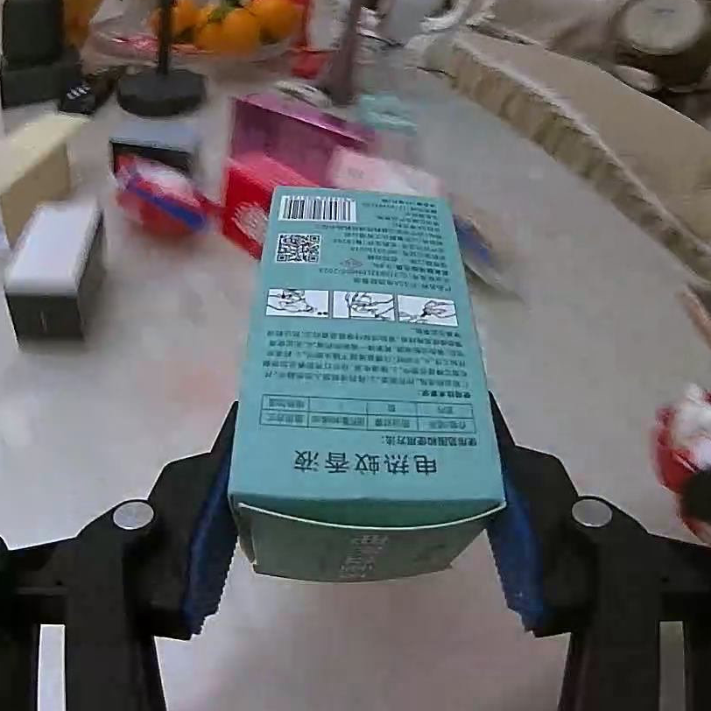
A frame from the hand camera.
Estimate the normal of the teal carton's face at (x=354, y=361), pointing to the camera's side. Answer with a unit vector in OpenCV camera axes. [0.11, -0.58, -0.81]
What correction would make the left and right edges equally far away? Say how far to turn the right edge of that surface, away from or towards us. turn it 7 deg towards us
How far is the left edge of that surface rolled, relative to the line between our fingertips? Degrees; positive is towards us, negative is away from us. 6
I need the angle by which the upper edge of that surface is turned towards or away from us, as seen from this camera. 35 deg away
